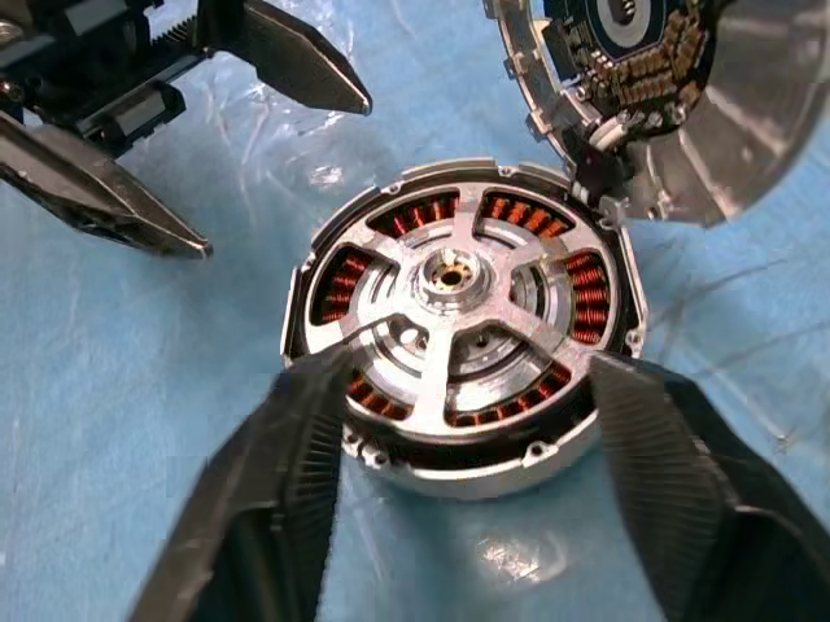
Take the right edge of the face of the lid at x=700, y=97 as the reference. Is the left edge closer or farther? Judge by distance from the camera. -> farther
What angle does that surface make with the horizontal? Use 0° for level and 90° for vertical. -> 83°
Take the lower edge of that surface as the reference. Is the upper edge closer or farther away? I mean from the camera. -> closer
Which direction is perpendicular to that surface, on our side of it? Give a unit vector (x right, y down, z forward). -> [-0.90, 0.39, -0.18]
